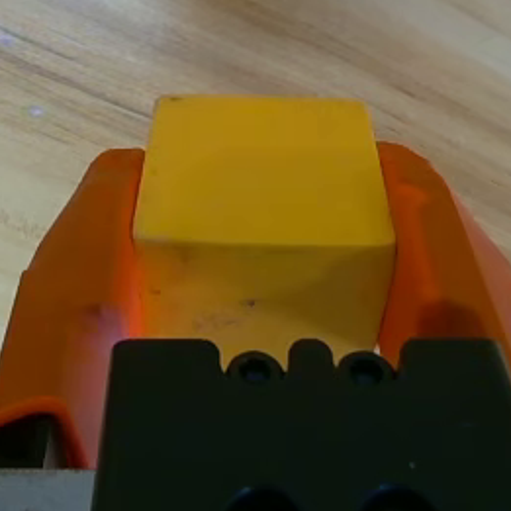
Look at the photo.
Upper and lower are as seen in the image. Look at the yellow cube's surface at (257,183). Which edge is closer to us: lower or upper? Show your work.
Normal (right, down, forward): (0.00, -0.61, -0.79)
Result: Lower
